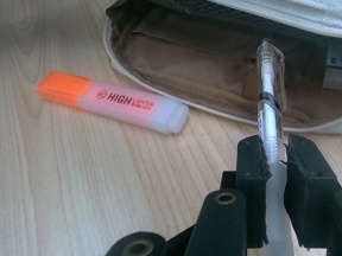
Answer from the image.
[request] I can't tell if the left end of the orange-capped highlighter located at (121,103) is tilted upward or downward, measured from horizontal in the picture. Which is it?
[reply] Upward
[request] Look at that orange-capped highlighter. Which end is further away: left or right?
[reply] The left end
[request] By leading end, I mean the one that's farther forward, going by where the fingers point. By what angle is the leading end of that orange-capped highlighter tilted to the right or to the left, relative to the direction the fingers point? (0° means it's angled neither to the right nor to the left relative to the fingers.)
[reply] 73° to the left
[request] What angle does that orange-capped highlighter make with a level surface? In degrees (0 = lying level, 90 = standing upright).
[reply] 1°
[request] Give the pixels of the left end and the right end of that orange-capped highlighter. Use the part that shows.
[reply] (38,81) and (186,121)
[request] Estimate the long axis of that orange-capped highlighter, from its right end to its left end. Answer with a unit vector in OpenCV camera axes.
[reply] [-0.84, -0.23, 0.50]
